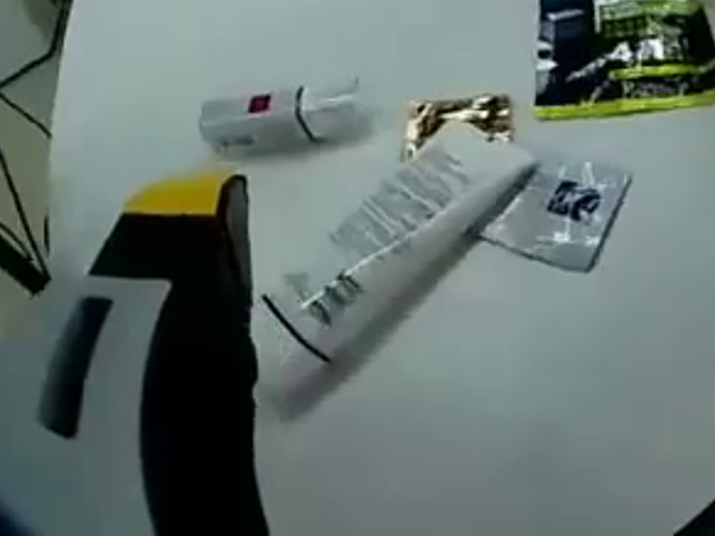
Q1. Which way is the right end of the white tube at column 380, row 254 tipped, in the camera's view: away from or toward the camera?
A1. Away from the camera.

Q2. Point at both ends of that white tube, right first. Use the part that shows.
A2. column 502, row 131 and column 255, row 367

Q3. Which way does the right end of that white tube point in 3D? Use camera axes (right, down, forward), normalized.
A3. [0.70, -0.70, 0.13]

